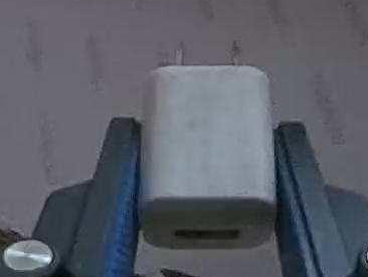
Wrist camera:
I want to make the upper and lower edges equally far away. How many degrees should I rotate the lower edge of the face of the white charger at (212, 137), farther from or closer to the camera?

turn it farther from the camera by 31 degrees

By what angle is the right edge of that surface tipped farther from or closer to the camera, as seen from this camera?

closer to the camera by 2 degrees

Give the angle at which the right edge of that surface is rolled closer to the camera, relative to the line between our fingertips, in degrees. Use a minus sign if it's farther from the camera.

3

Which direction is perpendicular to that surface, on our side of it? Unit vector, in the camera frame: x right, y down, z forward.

[-0.07, -0.52, -0.85]

